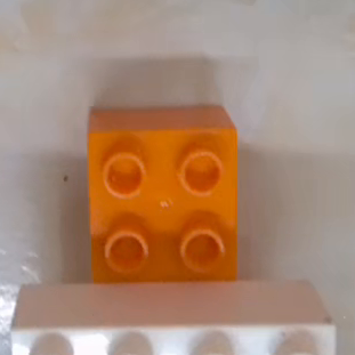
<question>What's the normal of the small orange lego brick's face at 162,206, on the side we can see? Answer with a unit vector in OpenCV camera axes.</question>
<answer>[0.13, 0.20, -0.97]</answer>
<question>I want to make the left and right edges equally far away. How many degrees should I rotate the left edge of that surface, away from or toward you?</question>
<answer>Turn it 7 deg away from me.</answer>
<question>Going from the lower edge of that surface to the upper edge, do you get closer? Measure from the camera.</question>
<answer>Yes.</answer>
